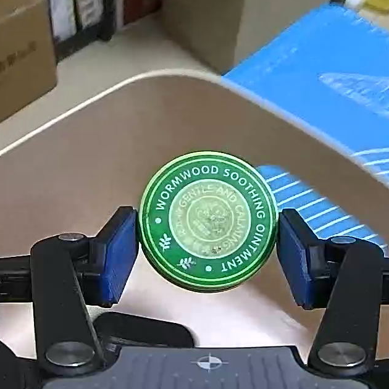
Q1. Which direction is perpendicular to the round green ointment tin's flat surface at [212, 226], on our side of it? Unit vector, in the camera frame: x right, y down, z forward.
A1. x=-0.03, y=-0.22, z=-0.98

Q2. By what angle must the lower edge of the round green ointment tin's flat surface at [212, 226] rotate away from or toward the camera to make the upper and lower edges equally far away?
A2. Turn it 9 degrees away from the camera.

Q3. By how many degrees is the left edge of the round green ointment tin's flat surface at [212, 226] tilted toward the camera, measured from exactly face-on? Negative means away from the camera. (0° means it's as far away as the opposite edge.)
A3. 0

